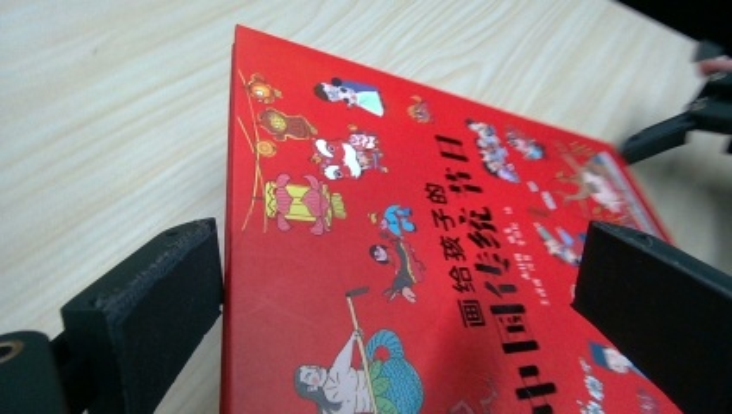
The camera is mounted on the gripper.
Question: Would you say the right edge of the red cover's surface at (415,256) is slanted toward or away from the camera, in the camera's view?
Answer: Away.

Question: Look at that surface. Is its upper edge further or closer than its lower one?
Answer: Further.

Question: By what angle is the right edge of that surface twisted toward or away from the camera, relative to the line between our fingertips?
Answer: 24° away.

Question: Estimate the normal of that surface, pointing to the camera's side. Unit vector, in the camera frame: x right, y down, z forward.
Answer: x=0.40, y=-0.54, z=-0.74

